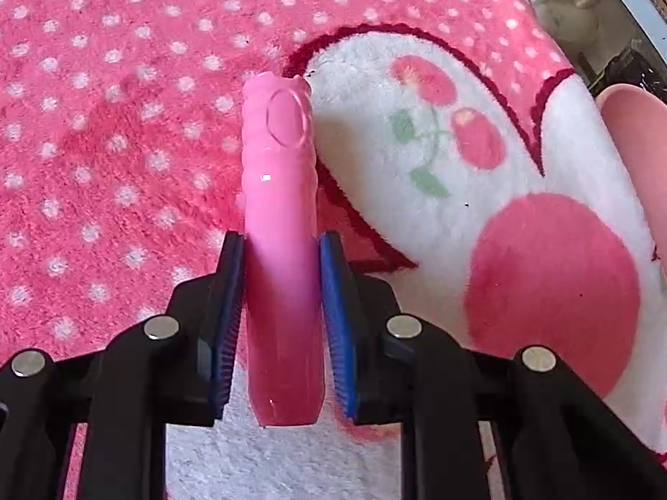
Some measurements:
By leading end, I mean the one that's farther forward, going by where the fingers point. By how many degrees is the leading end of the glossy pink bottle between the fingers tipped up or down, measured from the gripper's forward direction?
48° up
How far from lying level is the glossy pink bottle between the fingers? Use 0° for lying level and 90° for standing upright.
3°
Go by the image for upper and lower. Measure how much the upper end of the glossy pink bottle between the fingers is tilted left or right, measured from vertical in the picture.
1° left
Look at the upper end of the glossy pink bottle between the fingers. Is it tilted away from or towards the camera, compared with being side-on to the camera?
away
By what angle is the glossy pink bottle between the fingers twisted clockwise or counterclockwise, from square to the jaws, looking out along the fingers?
1° counterclockwise
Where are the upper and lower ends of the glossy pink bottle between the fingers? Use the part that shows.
280,72 and 286,425
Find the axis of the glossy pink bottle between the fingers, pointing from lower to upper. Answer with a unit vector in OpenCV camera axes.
(-0.05, -0.98, 0.20)
